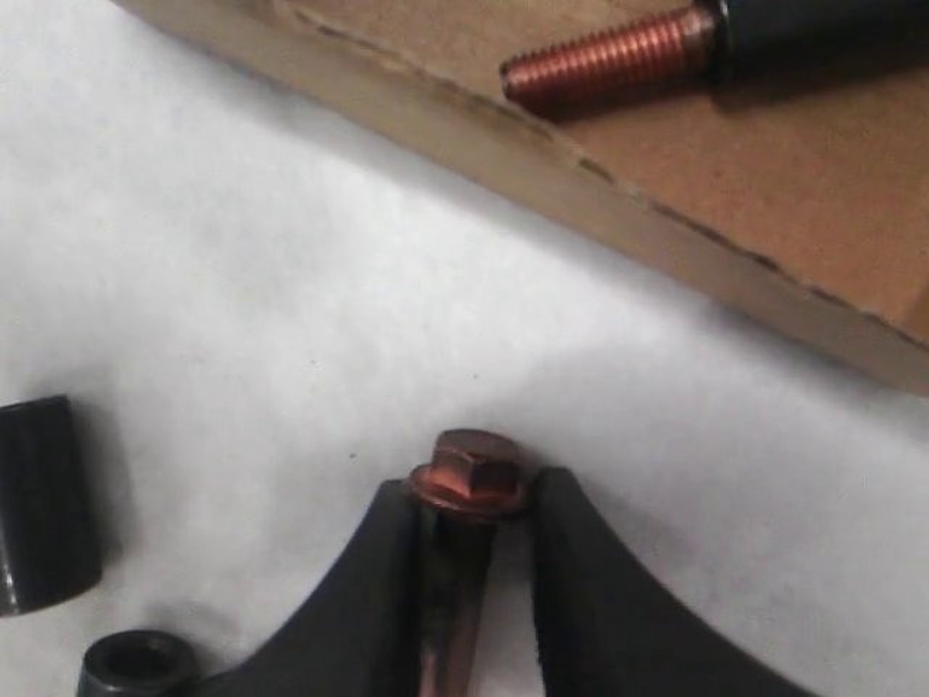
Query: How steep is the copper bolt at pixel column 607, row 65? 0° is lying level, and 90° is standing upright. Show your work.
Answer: Ends: left column 504, row 91; right column 719, row 37
Axis, right to left (right, down, forward): x=-0.97, y=0.18, z=0.18
Up: x=-0.10, y=0.10, z=-0.99
Result: 4 deg
